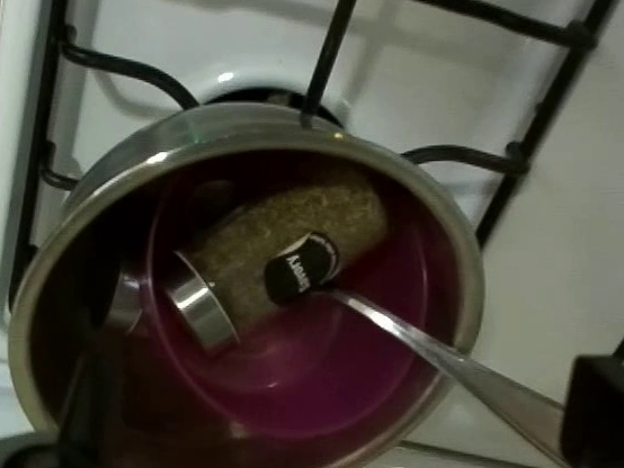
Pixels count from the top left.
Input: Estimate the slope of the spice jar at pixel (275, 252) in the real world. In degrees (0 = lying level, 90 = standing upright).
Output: 22°
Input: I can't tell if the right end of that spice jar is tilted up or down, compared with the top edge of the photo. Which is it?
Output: up
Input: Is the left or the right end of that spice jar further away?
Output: right
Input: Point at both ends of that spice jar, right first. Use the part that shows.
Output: (373, 184) and (180, 317)
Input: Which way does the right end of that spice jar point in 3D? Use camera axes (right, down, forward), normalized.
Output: (0.80, -0.56, 0.24)
